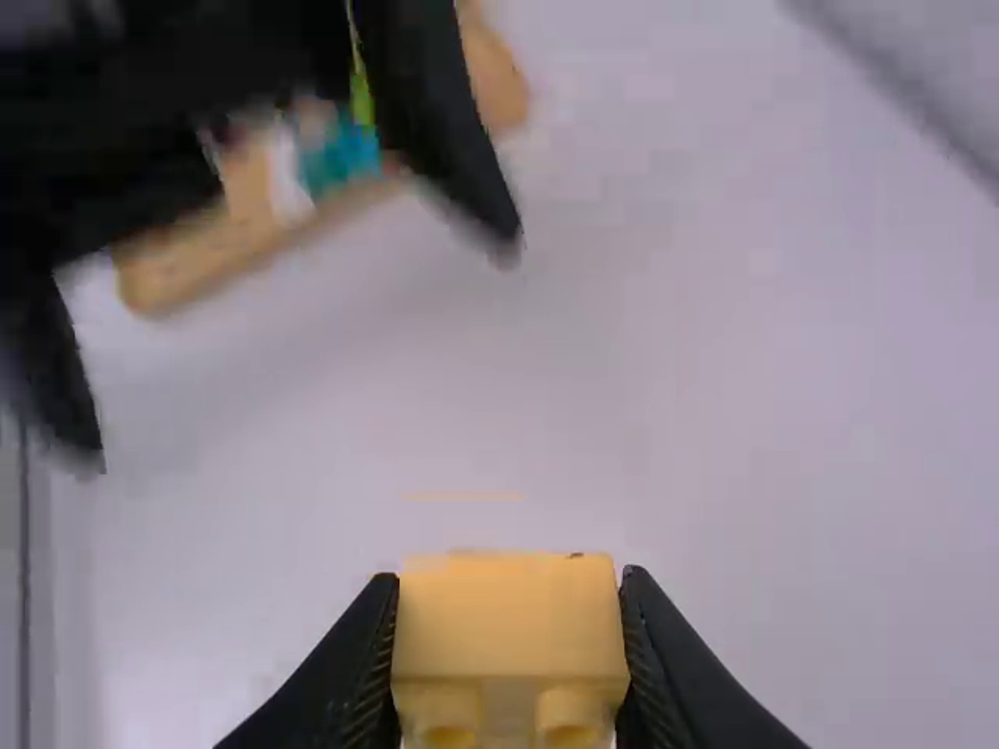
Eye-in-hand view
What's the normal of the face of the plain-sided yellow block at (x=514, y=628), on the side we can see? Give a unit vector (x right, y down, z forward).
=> [-0.04, -0.71, -0.70]
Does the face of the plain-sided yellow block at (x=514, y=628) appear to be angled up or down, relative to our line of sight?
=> up
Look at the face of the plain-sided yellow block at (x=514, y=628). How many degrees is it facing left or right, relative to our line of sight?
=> left by 1°
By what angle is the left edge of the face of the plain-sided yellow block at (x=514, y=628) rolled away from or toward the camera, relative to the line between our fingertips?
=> away by 1°
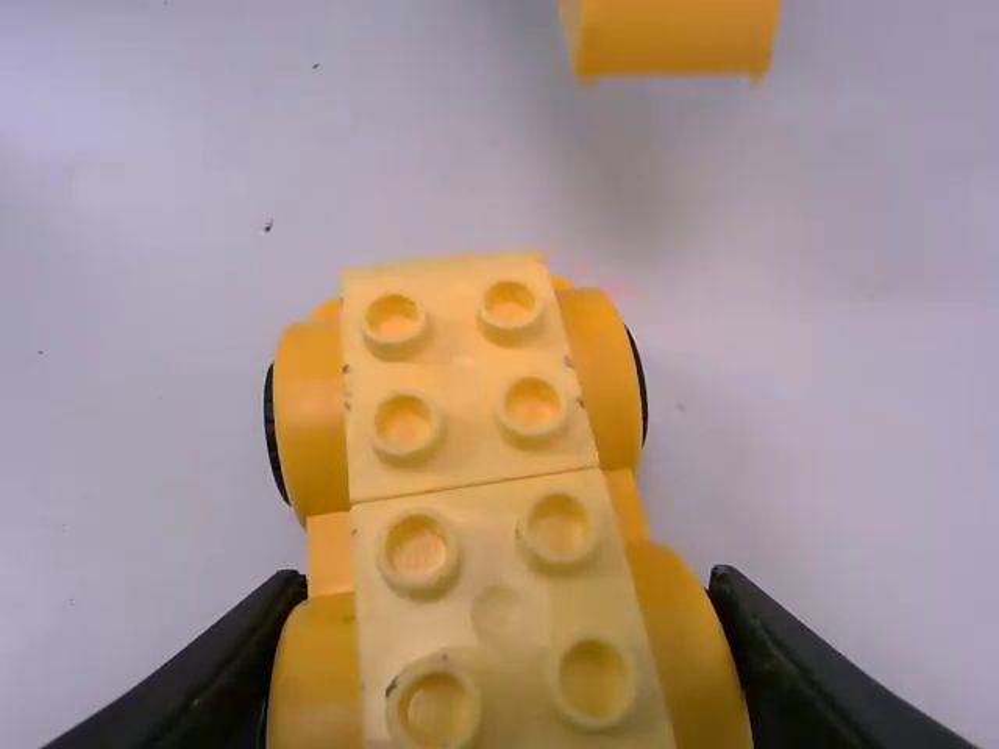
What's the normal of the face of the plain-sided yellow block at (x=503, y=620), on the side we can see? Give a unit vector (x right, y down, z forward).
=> [0.03, -0.52, -0.85]
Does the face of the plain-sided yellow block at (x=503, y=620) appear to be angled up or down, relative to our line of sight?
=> up
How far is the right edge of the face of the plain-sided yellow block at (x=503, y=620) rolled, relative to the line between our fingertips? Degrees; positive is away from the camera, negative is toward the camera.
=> 3
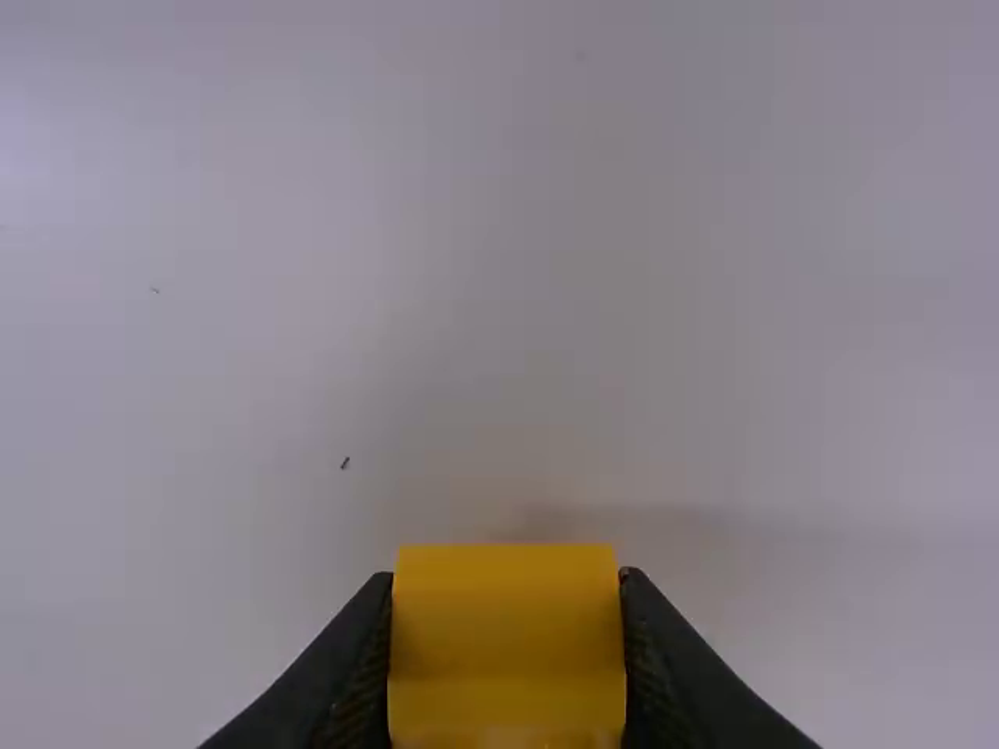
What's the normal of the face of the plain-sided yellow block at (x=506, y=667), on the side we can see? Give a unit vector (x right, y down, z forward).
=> [0.02, -0.26, -0.97]
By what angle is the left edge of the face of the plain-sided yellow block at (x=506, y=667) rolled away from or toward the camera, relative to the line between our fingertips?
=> toward by 2°
